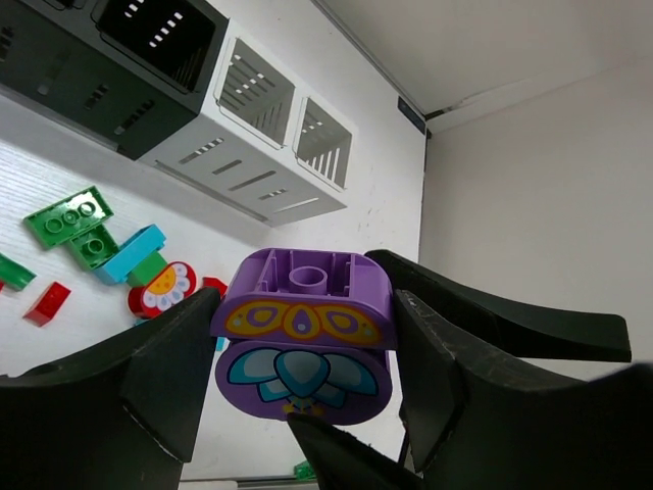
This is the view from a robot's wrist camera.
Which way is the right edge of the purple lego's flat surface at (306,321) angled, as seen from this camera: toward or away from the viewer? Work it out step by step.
Normal (right, down, forward): x=-0.08, y=0.41, z=-0.91
Result: toward
